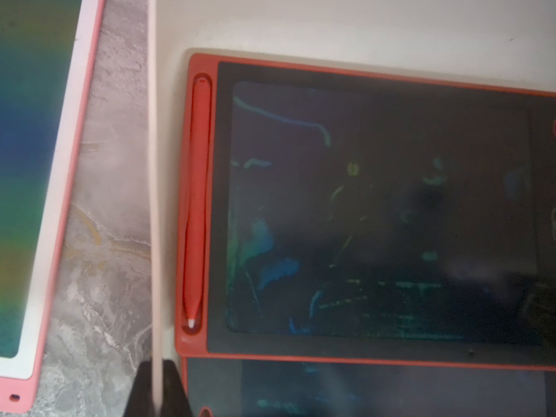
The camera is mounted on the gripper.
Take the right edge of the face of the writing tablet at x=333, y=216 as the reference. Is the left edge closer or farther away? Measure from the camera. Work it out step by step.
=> Normal (right, down, forward): (0.47, -0.05, -0.88)
Result: Closer.
